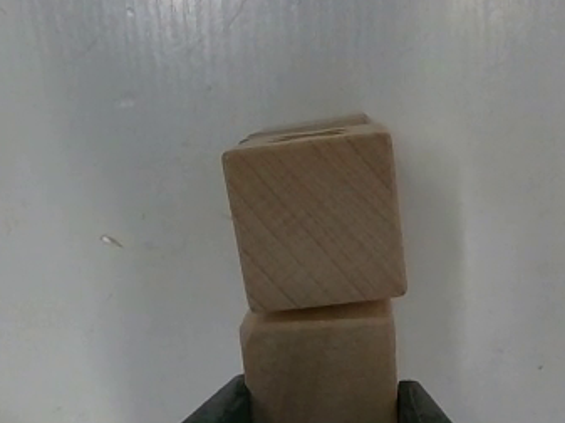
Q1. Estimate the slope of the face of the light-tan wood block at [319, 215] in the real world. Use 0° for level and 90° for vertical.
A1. 2°

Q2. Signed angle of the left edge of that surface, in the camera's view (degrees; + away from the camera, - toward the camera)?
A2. 4

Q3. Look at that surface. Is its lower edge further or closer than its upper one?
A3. further

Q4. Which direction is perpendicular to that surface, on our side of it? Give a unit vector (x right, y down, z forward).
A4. (-0.12, 0.22, -0.97)

